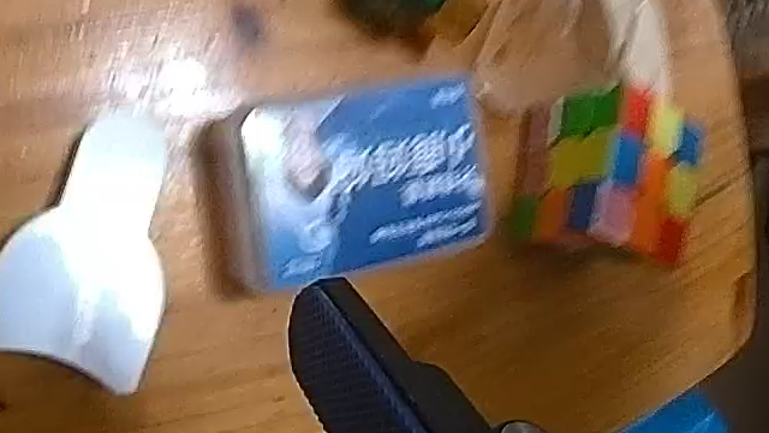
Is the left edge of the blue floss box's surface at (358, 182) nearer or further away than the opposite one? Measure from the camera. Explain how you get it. Normal (right, down, forward): [0.47, 0.03, -0.88]
Result: Nearer.
